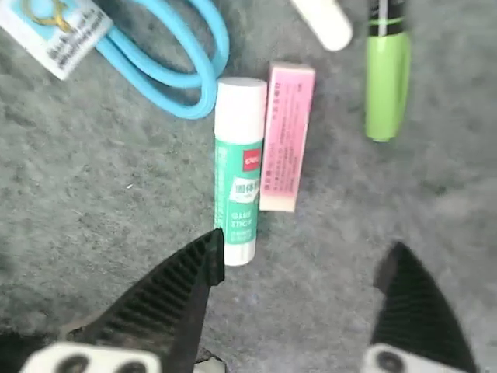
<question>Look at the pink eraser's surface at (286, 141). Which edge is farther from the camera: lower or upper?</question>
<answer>lower</answer>
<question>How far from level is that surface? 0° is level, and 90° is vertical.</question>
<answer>4°</answer>
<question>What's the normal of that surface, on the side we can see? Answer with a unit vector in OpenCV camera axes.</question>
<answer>[-0.01, 0.41, -0.91]</answer>
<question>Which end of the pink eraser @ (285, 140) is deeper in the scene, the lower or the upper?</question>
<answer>lower</answer>
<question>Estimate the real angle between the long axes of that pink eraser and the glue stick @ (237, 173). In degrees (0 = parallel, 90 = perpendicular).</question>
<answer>3°</answer>
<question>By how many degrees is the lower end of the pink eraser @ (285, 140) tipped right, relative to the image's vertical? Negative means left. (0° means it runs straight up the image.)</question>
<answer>-7</answer>
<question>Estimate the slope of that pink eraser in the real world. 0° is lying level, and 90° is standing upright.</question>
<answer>2°</answer>
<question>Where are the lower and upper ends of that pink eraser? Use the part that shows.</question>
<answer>(276, 212) and (294, 63)</answer>
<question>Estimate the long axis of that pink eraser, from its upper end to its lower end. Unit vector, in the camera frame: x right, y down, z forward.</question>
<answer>[-0.08, 0.91, 0.40]</answer>
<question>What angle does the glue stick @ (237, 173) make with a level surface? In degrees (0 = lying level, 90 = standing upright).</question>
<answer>4°</answer>
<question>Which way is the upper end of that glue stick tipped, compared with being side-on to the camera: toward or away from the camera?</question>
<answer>toward</answer>
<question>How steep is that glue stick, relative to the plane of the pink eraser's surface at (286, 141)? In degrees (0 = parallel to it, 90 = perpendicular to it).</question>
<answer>2°</answer>
